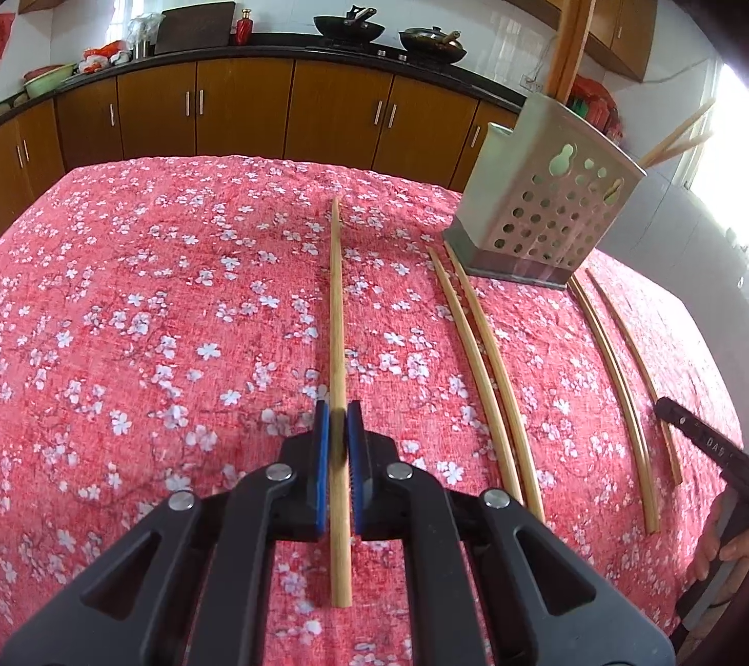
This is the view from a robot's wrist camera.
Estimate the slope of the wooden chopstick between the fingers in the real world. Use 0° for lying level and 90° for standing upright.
0°
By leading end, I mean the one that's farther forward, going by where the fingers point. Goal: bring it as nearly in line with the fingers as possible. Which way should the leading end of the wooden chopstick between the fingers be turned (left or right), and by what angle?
Turn it 1° right
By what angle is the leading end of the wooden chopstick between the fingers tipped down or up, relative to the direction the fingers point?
36° up
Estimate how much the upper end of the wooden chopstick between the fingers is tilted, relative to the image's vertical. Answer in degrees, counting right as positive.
-1
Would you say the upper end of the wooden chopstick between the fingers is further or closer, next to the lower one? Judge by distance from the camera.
Further
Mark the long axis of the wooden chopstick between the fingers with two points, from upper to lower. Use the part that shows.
335,197 and 340,607
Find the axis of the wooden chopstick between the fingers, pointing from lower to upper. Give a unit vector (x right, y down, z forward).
x=-0.08, y=-0.78, z=0.62
